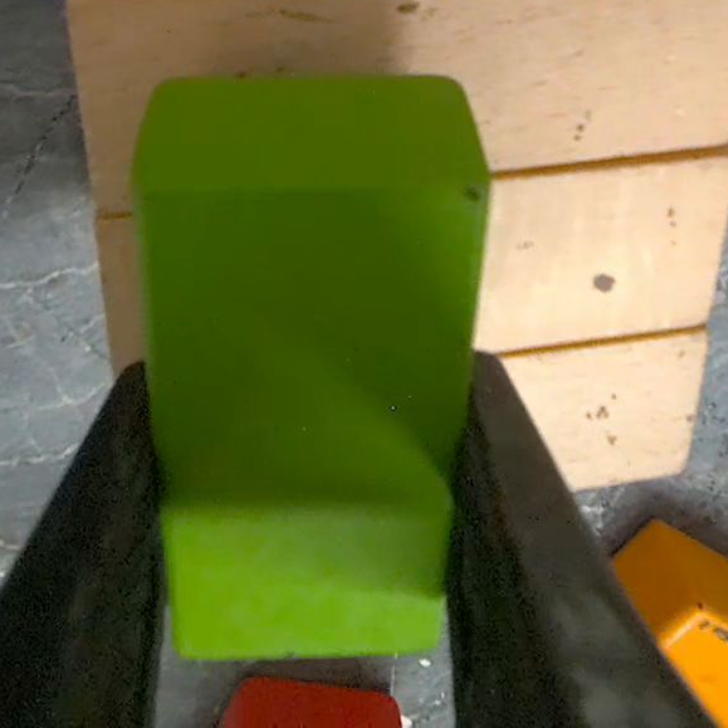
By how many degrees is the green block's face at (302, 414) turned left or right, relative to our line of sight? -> right by 3°
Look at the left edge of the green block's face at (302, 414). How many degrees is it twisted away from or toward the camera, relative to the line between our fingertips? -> toward by 2°
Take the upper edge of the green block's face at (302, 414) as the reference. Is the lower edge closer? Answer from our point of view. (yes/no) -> no
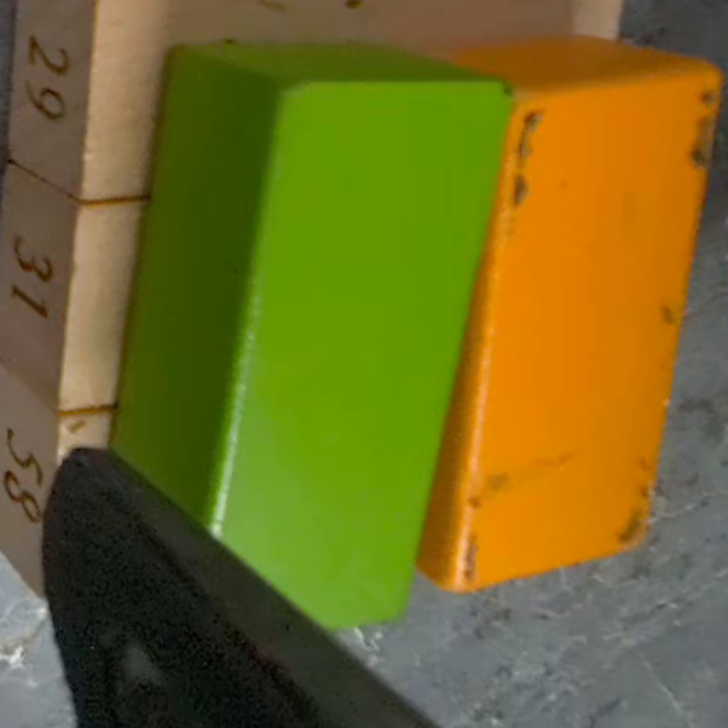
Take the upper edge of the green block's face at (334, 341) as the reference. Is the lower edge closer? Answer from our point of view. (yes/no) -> no
